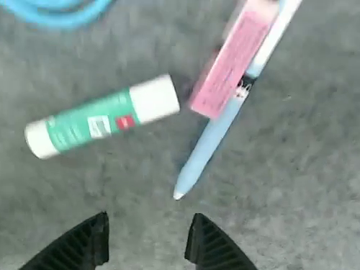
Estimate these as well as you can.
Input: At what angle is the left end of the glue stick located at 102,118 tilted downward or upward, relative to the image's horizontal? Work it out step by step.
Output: Ends: left 28,145; right 175,90
Result: 21 degrees down.
